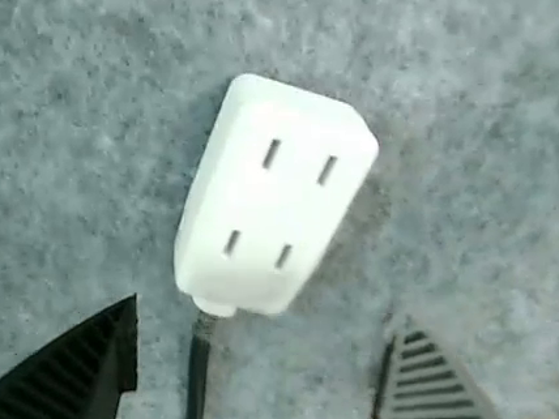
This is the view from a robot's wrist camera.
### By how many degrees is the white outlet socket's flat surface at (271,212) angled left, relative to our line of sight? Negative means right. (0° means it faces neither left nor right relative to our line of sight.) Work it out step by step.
Normal (right, down, forward): (0.15, 0.50, -0.85)
Result: -9

